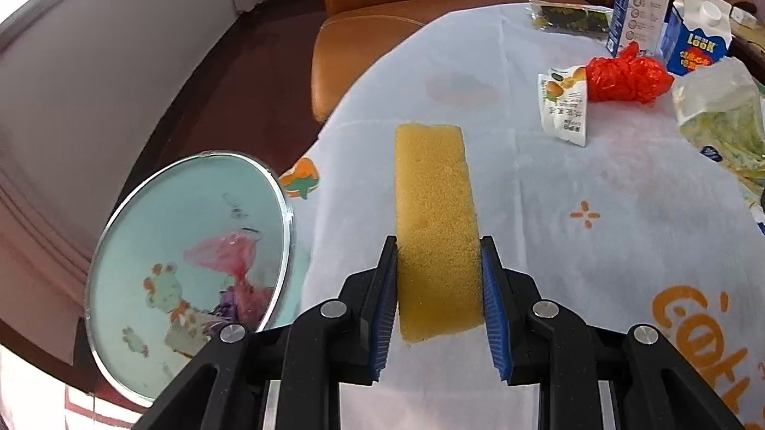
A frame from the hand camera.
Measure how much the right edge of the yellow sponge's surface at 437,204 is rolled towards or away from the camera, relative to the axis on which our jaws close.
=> 3 degrees away from the camera
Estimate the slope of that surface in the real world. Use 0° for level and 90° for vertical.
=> 7 degrees
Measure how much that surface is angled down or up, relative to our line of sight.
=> 30 degrees up
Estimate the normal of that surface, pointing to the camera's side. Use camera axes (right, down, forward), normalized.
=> (-0.08, -0.47, -0.88)
